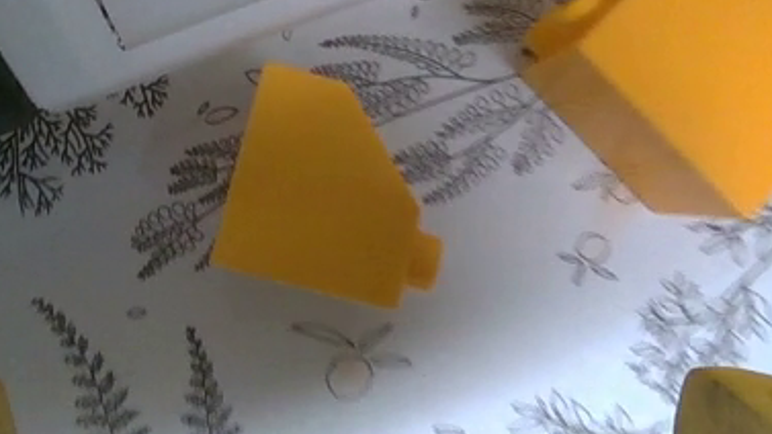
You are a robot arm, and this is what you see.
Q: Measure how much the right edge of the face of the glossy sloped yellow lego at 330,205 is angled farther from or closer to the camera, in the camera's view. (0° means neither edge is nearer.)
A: Farther by 1°.
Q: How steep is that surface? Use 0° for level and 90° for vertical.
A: 3°.
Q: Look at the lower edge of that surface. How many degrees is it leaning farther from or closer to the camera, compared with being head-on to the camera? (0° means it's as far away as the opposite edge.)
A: Farther by 2°.
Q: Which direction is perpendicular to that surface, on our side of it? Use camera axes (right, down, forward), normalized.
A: [0.09, 0.05, -1.00]
